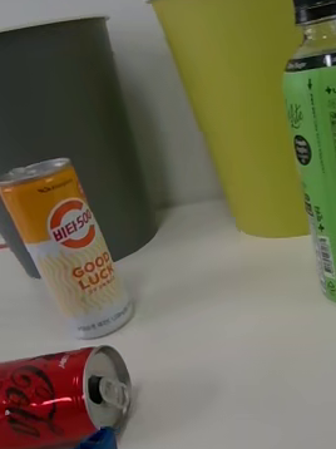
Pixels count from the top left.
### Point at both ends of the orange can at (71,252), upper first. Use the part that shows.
(29,165) and (109,333)

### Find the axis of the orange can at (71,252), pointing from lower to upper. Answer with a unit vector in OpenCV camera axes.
(-0.31, -0.91, -0.28)

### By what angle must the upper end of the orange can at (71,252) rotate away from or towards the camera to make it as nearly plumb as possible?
turn it towards the camera by 1 degree

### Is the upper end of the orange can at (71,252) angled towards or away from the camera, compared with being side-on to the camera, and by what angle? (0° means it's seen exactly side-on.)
towards by 16 degrees

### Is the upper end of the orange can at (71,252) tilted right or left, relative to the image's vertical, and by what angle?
left by 25 degrees

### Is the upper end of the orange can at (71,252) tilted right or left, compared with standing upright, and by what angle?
0 degrees

